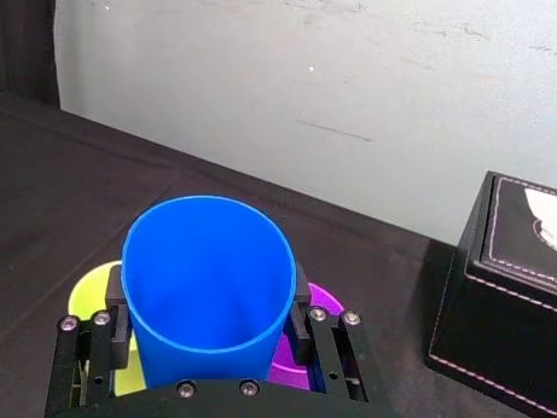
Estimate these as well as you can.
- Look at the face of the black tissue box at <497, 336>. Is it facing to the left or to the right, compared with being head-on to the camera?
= to the left
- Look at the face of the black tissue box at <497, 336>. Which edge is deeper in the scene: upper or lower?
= the lower edge
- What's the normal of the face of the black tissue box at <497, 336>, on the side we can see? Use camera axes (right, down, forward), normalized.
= [-0.41, 0.50, -0.76]
